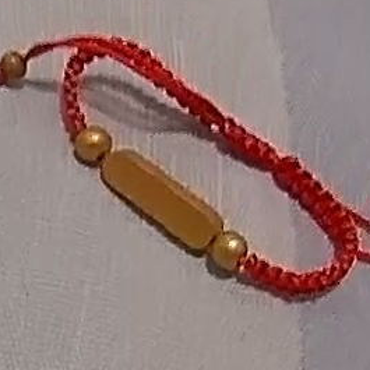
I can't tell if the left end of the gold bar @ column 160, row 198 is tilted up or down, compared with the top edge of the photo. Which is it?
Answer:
up
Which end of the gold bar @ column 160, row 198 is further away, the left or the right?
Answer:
the left end
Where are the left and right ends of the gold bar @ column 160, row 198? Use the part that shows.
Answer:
column 104, row 157 and column 214, row 240
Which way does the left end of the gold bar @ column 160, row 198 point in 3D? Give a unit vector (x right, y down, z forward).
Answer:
[-0.79, -0.56, 0.25]
